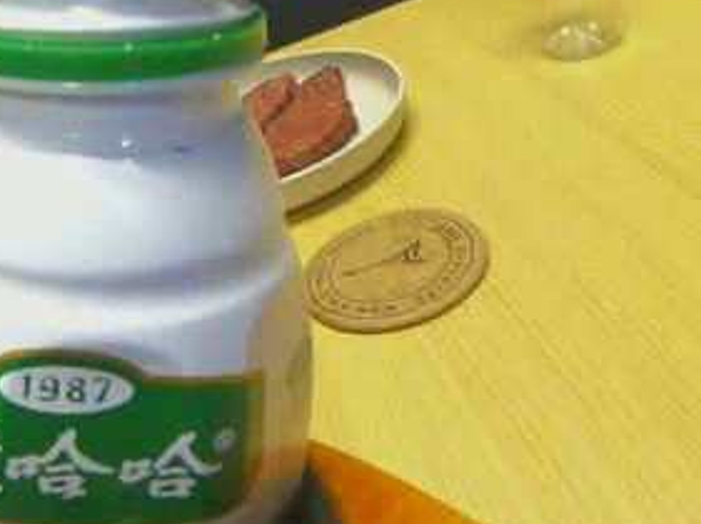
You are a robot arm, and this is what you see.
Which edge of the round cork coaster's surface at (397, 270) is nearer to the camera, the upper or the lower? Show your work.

Normal (right, down, forward): x=-0.28, y=-0.79, z=-0.55
Result: The lower edge

